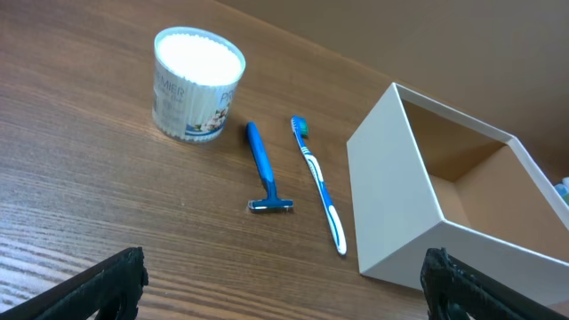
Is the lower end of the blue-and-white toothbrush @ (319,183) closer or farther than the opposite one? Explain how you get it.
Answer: Ends: lower (347,253); upper (293,116)
Axis, upper to lower (right, down, forward): x=0.25, y=0.76, z=-0.61
Result: Closer
